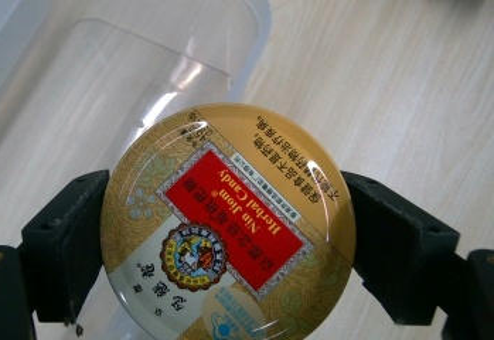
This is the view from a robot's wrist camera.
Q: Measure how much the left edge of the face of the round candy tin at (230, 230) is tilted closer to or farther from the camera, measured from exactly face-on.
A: closer by 4 degrees
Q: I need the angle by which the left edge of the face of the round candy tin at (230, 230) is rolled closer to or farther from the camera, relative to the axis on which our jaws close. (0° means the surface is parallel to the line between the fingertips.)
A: farther by 2 degrees
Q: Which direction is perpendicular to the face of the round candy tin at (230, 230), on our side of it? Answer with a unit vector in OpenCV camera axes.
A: [0.13, -0.07, -0.99]
